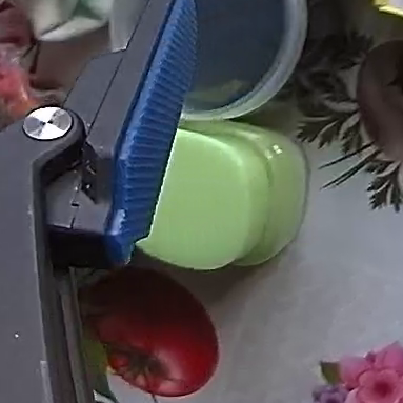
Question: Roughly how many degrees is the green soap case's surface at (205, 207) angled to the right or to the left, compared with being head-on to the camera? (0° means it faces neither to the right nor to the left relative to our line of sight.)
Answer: To the left by 25 degrees

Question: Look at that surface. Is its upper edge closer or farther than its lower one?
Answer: Closer

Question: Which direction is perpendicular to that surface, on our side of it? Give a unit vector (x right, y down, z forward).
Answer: x=-0.43, y=0.14, z=-0.89

